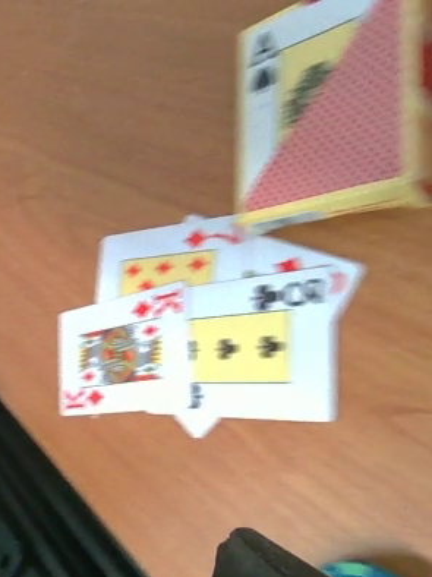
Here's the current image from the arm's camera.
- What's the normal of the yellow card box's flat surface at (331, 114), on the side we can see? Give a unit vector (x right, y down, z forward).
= [-0.51, -0.20, -0.83]
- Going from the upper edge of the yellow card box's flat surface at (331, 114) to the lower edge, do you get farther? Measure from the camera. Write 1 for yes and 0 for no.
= 0
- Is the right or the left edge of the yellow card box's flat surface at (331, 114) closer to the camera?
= Right.
